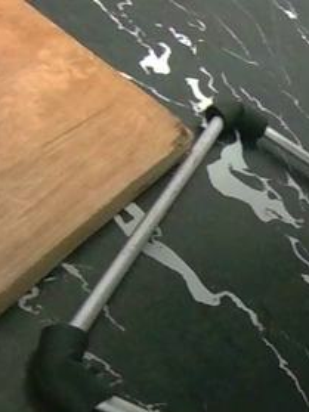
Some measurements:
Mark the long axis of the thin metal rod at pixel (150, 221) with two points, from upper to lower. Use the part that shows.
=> (221, 119) and (78, 328)
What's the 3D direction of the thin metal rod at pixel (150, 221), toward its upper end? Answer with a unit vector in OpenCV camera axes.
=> (0.40, -0.60, 0.69)
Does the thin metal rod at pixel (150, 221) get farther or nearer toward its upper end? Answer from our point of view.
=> farther
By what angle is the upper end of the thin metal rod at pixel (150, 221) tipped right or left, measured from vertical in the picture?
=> right by 34 deg
